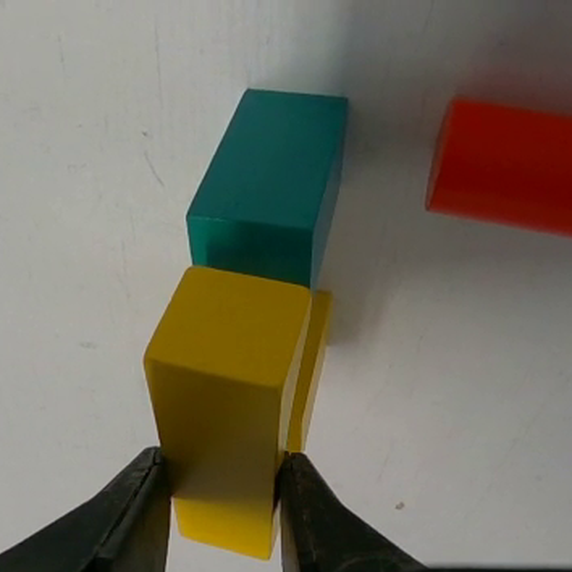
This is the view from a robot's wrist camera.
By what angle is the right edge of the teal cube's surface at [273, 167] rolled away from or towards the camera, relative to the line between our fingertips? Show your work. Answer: Normal (right, down, forward): (0.05, -0.72, -0.69)
Line between the fingertips: (1.00, 0.00, 0.05)
Result: 1 degree away.
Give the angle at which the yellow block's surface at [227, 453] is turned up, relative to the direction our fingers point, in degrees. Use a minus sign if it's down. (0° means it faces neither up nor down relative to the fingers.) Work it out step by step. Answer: Normal (right, down, forward): (-0.24, 0.66, -0.71)
Fingers: (-0.03, -0.66, 0.75)
Result: -2
